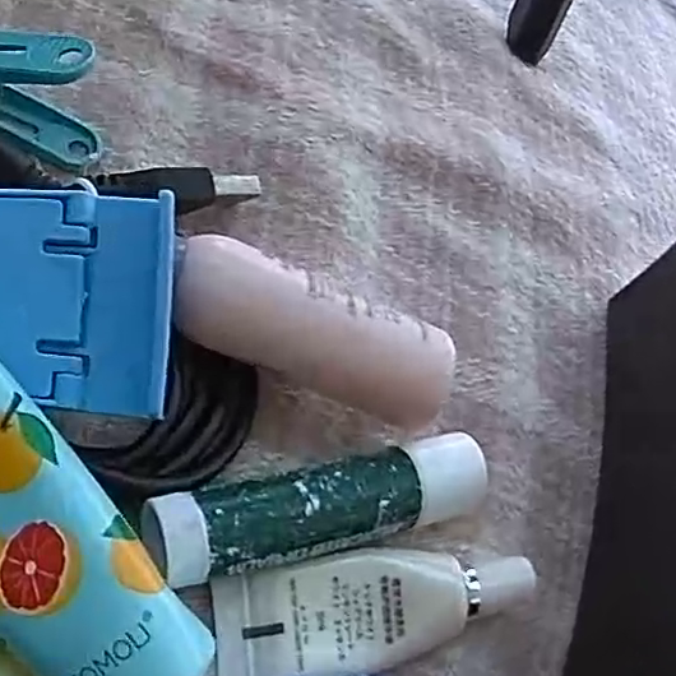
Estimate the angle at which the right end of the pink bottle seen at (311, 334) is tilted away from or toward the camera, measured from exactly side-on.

16° away

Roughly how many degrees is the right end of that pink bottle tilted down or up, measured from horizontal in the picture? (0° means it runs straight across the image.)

23° down

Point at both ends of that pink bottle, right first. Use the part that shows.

(446, 396) and (170, 280)

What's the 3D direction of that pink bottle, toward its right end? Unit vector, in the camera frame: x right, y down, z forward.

(0.90, 0.33, 0.30)

